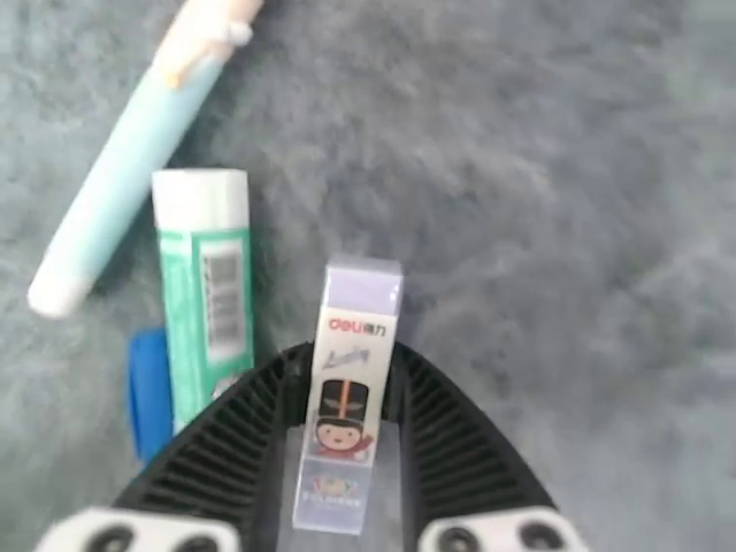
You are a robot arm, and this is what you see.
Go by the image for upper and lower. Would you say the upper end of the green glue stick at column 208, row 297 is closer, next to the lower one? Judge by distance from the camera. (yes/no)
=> Yes.
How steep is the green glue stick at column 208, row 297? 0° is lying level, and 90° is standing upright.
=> 1 deg.
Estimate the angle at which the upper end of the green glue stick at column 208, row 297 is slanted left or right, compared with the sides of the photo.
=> 0 deg.
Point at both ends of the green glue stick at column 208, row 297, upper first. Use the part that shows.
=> column 208, row 168 and column 208, row 428
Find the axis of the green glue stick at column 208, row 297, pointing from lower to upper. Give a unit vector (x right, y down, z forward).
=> (0.07, -0.97, -0.24)
